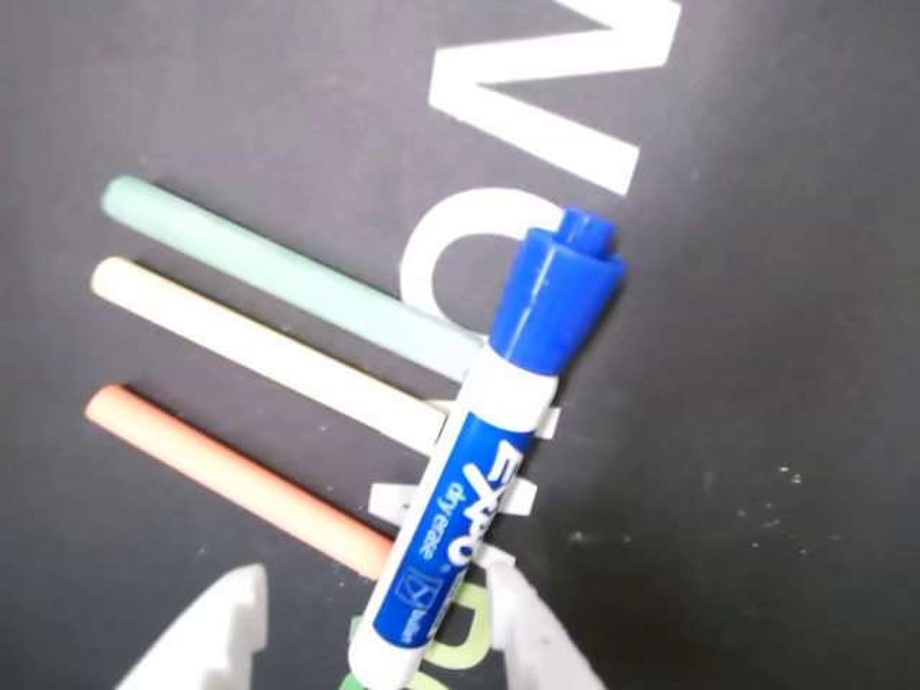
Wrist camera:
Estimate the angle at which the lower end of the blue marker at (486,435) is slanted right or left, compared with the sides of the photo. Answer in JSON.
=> {"direction": "left", "degrees": 25}
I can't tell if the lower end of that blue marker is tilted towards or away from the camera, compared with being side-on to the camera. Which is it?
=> away
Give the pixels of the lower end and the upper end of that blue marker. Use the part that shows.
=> (367,688) and (590,214)
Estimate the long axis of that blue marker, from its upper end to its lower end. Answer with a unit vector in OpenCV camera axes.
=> x=-0.35, y=0.86, z=0.36
